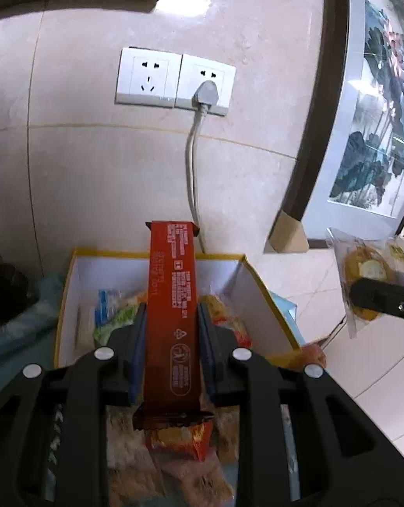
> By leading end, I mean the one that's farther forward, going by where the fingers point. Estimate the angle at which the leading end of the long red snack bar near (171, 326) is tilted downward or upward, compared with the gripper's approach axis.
40° up
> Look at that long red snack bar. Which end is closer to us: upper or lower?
Lower
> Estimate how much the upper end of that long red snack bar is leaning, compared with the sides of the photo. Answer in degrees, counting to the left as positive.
2
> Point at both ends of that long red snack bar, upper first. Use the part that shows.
(168, 221) and (174, 430)
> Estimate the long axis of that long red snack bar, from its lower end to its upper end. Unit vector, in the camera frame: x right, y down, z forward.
(-0.10, -0.83, 0.55)
